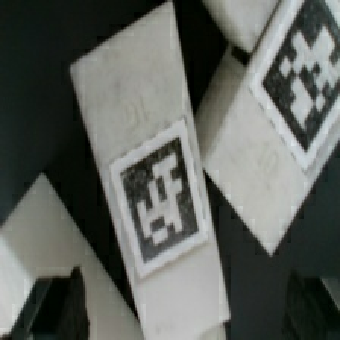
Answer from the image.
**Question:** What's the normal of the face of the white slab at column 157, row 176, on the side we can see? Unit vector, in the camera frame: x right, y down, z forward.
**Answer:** (0.02, 0.35, -0.94)

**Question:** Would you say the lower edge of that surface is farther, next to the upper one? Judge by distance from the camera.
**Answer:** Yes

